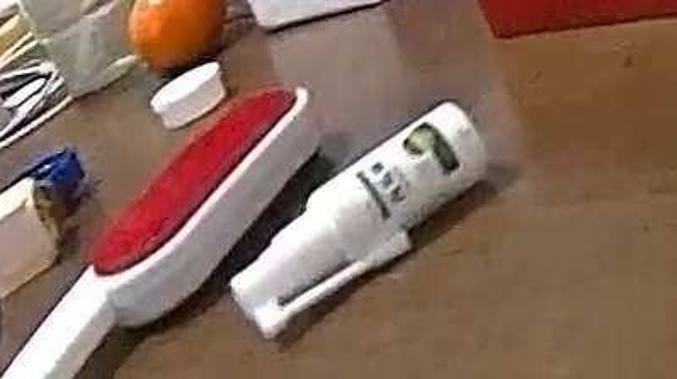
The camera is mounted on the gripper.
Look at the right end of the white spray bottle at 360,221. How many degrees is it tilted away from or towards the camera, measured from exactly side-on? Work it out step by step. Ends: right 476,126; left 249,320
Axis, left to right (right, down, forward): (0.78, -0.59, 0.19)
Result: away by 11°
